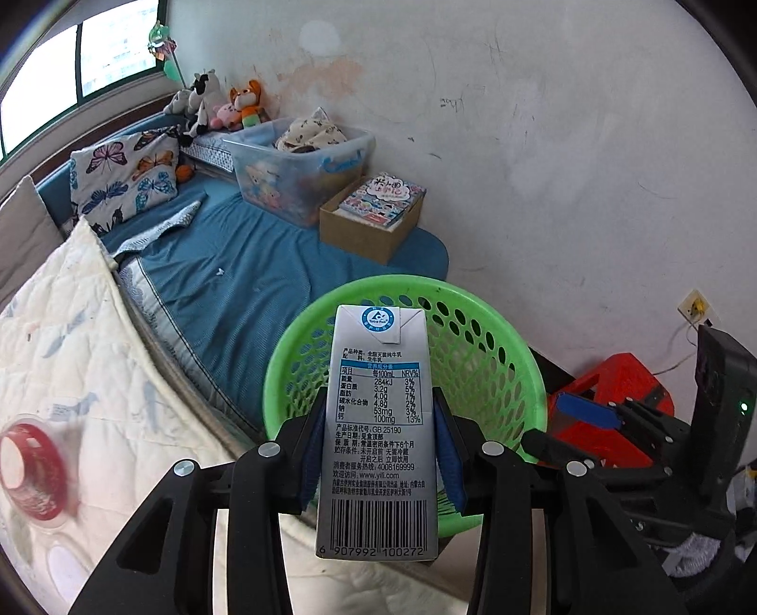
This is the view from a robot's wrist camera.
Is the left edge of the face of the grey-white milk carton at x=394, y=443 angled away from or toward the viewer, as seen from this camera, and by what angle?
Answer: 10 deg toward the viewer.
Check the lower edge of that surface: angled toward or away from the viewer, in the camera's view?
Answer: Toward the viewer.
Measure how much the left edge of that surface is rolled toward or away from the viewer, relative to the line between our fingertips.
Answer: 6 deg toward the viewer.
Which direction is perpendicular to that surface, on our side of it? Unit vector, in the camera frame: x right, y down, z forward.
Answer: [0.13, -0.63, -0.76]
